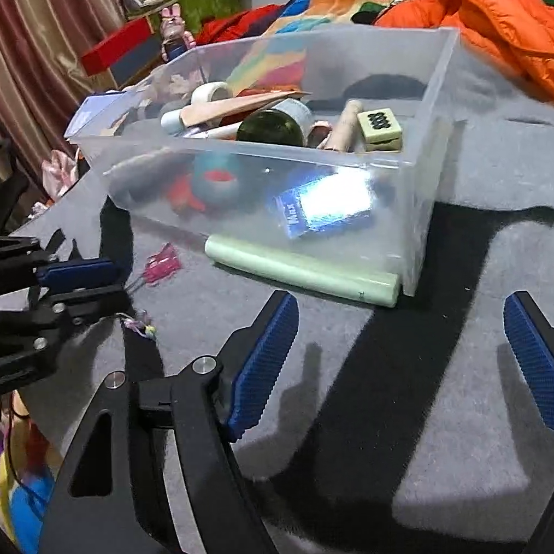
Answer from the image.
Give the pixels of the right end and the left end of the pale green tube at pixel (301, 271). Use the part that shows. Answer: (398, 294) and (205, 244)
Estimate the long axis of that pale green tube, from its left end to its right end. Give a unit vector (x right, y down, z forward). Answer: (0.85, 0.23, -0.48)
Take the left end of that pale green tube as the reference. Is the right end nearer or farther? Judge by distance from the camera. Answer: Nearer
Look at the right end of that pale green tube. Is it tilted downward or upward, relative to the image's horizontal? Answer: Down
